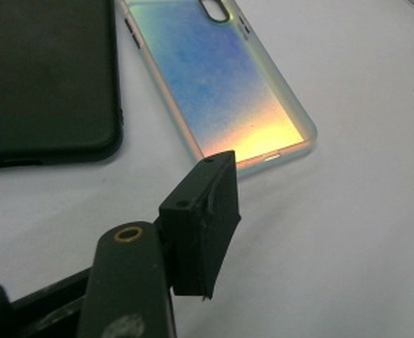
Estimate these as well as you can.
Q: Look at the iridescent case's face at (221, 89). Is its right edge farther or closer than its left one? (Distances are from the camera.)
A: Farther
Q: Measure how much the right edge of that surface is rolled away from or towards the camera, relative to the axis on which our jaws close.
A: Away from the camera by 20°
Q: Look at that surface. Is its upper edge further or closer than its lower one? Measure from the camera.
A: Further
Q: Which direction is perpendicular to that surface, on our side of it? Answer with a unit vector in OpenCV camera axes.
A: [0.09, -0.46, -0.88]
